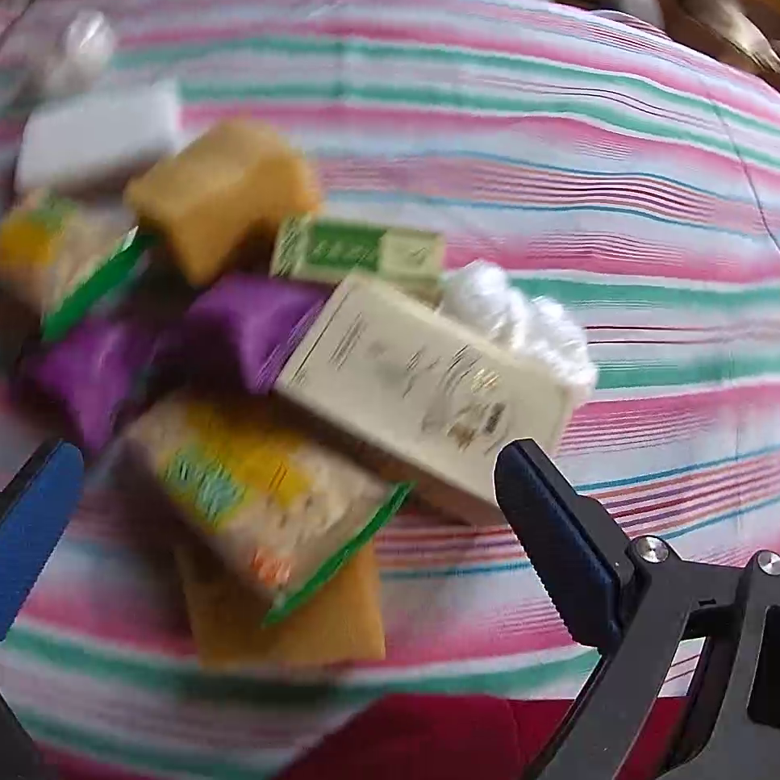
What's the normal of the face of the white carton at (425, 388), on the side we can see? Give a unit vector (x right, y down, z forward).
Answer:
x=0.13, y=-0.27, z=-0.95
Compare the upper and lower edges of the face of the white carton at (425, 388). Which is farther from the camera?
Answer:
The upper edge
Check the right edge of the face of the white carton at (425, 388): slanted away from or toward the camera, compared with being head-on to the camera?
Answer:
Away from the camera
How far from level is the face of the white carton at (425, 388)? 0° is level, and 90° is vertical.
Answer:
1 degree
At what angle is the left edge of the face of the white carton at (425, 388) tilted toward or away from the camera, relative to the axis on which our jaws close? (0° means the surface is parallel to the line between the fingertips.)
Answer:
3 degrees away from the camera
